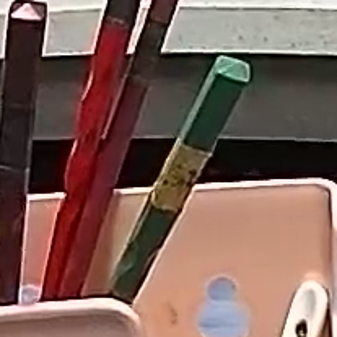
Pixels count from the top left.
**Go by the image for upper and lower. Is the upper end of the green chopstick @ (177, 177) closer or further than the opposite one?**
Closer

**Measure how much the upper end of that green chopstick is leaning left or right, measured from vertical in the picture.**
Right by 27°

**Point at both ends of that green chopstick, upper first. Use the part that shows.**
(239, 58) and (118, 298)

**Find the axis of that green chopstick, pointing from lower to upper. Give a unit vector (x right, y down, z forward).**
x=0.34, y=-0.70, z=-0.63

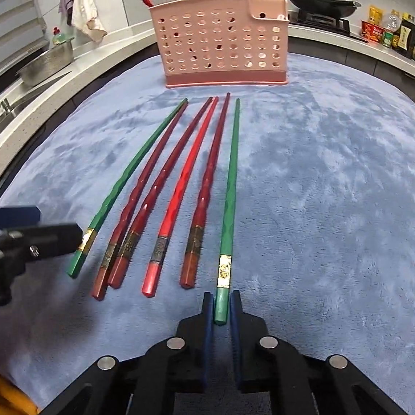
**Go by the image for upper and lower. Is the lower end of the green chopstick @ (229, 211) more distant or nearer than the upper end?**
Nearer

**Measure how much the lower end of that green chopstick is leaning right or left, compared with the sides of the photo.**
Left by 5°

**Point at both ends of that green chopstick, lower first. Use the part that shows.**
(220, 325) and (238, 98)

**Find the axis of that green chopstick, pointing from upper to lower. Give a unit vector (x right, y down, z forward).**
x=-0.12, y=0.79, z=-0.60

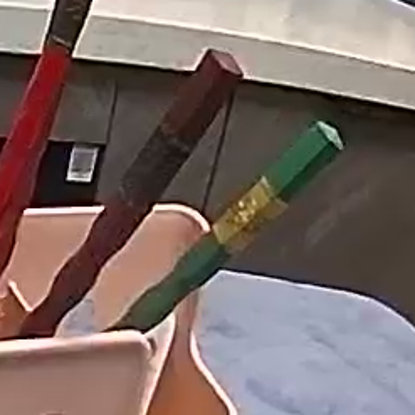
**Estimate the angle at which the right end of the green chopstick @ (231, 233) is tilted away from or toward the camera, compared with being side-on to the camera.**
Toward the camera by 18°

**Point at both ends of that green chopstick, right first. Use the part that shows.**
(334, 128) and (122, 335)

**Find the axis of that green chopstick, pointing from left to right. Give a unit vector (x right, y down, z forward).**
x=0.70, y=-0.65, z=-0.30

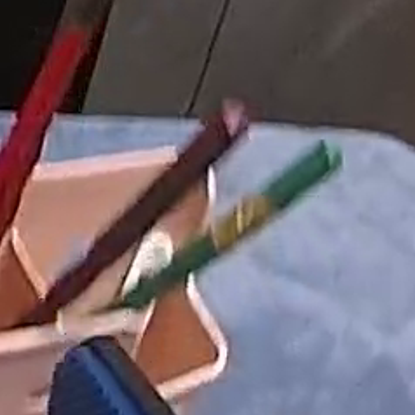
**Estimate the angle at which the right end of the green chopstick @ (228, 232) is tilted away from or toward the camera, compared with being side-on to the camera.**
Toward the camera by 25°

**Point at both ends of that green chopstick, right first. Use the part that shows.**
(336, 149) and (116, 310)

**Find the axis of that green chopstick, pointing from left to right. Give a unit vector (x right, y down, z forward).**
x=0.74, y=-0.52, z=-0.43

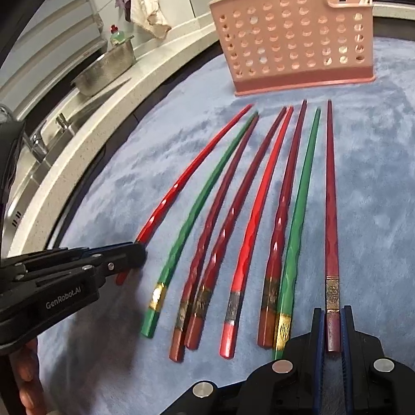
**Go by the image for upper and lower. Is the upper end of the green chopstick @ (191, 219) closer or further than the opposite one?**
Further

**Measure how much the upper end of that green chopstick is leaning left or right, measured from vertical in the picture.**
Right by 26°

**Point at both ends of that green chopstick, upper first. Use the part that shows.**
(257, 111) and (145, 336)

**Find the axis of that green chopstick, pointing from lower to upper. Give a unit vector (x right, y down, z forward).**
x=0.41, y=-0.79, z=0.45

